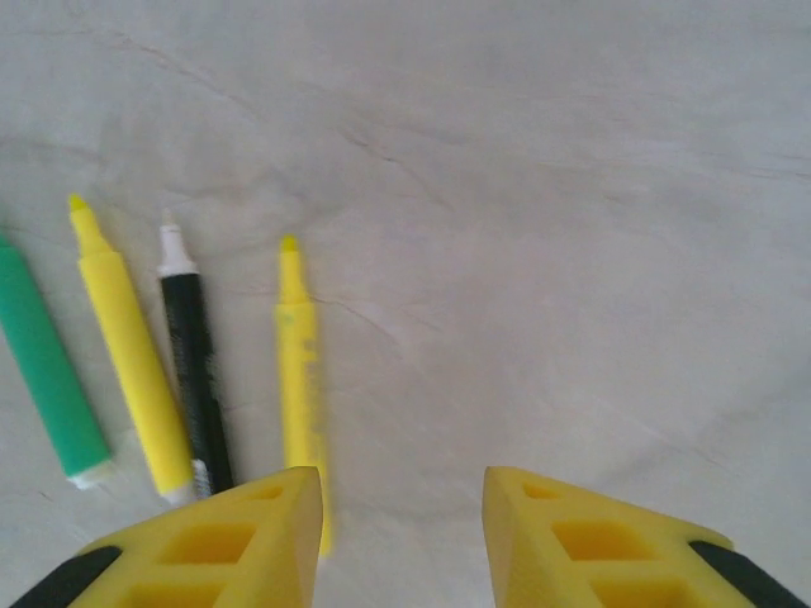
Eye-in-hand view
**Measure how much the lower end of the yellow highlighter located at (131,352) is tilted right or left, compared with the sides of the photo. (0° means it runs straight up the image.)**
Right by 19°

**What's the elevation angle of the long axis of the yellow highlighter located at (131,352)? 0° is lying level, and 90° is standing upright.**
1°

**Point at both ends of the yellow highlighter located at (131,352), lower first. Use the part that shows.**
(185,502) and (76,194)

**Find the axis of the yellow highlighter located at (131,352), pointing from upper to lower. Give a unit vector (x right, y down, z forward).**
(0.36, 0.93, -0.05)

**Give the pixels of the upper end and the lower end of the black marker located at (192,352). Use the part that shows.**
(167,211) and (218,493)

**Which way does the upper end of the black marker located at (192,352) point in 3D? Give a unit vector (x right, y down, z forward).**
(-0.21, -0.98, 0.07)

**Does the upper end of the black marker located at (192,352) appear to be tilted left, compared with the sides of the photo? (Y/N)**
Y

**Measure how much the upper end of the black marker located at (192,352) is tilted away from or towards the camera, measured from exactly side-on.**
Away from the camera by 3°

